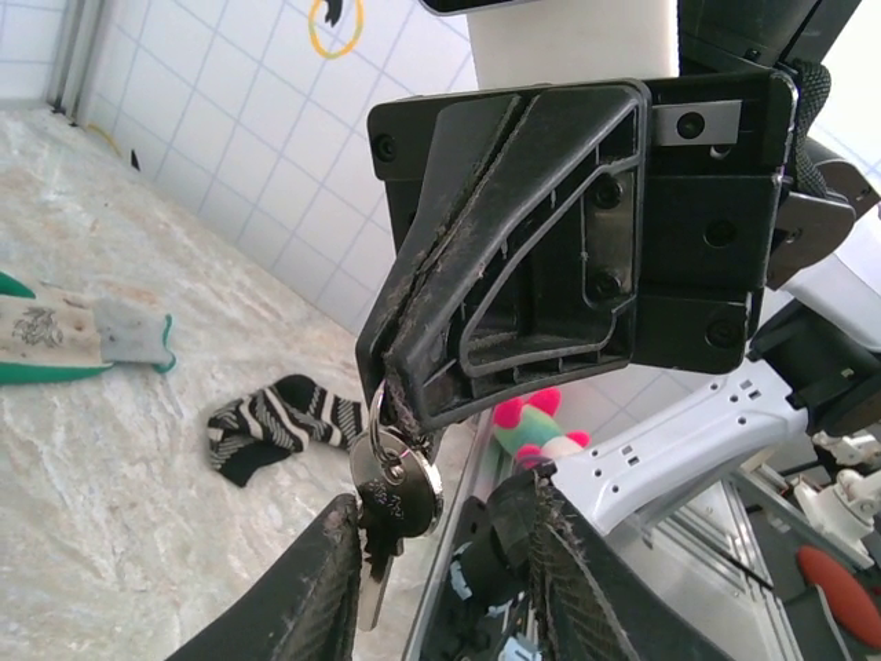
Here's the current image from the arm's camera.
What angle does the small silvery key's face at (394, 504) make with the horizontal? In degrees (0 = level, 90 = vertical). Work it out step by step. Normal (right, down, forward): (-0.28, 0.27, -0.92)
Up: (0.55, -0.70, -0.46)
Result: 86°
